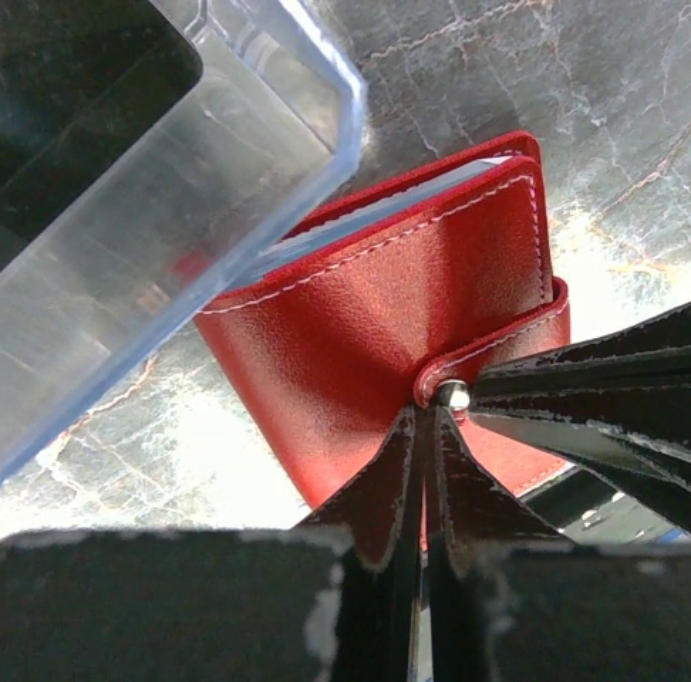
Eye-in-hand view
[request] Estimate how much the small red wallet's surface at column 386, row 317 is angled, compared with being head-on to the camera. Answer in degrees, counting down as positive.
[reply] 34
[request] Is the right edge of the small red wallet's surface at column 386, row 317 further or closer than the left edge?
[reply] further
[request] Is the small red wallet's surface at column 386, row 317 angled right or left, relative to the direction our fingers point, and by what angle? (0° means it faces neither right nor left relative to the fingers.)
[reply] 24 degrees right
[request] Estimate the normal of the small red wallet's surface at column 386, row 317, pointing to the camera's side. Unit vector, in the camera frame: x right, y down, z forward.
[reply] x=0.29, y=0.55, z=-0.78
